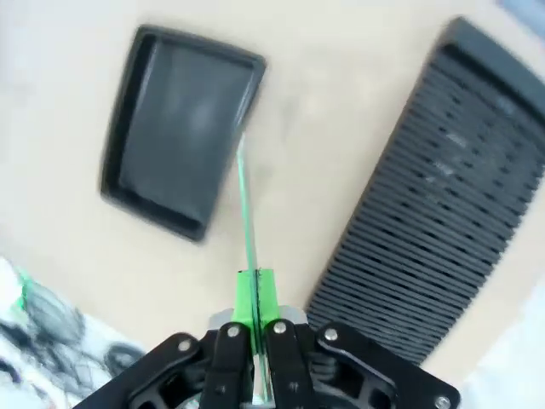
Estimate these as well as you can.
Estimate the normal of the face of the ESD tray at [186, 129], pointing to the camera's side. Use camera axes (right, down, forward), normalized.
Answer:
x=-0.15, y=0.30, z=-0.94
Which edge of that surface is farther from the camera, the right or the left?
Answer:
The left edge.
